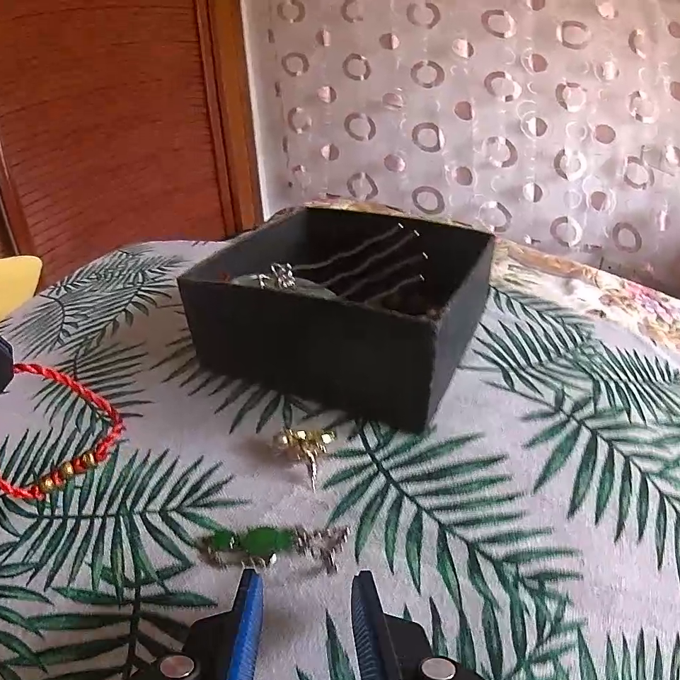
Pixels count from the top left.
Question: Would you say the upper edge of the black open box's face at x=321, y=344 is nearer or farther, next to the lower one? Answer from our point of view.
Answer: nearer

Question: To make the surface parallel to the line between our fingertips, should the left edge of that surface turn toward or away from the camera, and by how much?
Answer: turn it toward the camera by 30 degrees

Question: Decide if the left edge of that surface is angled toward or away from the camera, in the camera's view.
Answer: away from the camera

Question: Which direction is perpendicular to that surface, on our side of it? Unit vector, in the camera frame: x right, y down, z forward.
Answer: x=-0.45, y=0.49, z=-0.74

